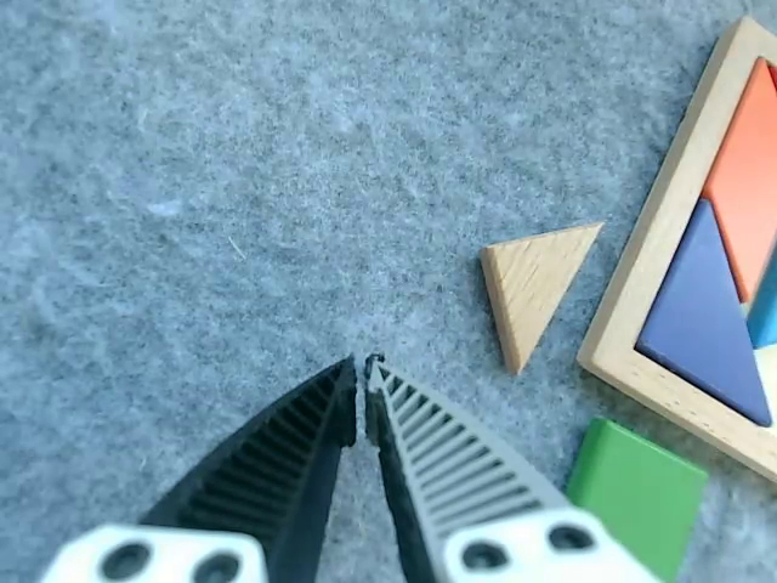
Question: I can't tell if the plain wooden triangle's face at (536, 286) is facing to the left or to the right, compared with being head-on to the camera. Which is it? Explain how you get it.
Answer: Normal (right, down, forward): [0.20, -0.09, -0.98]
Result: right

